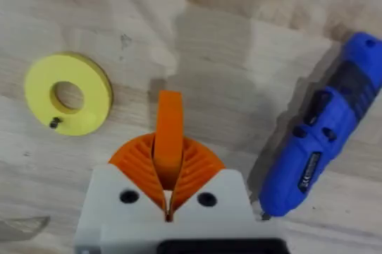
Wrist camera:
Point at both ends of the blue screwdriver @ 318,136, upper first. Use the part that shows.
381,36 and 265,220
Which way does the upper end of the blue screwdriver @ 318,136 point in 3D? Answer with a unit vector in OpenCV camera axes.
[0.34, -0.87, -0.37]
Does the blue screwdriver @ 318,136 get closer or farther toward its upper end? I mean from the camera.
closer
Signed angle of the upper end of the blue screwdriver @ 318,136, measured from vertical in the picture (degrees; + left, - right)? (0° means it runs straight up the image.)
-32
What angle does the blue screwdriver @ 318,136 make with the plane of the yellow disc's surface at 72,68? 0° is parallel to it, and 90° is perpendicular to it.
4 degrees
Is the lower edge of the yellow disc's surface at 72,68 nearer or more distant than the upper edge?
more distant
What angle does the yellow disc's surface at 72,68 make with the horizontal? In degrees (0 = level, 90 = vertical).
1 degree
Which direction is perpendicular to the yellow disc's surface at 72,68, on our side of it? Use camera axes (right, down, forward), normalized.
[0.07, 0.49, -0.87]
